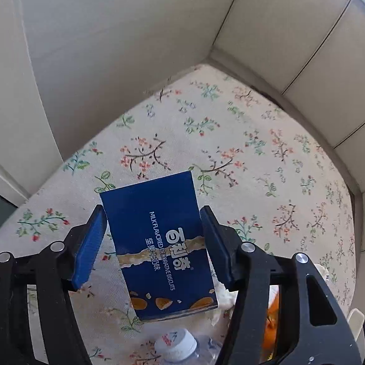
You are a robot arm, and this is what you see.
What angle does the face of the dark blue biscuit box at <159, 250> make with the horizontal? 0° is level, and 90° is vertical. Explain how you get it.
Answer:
Normal (right, down, forward): (0.10, -0.10, -0.99)
Up: (0.33, -0.36, -0.87)
Result: 21°.
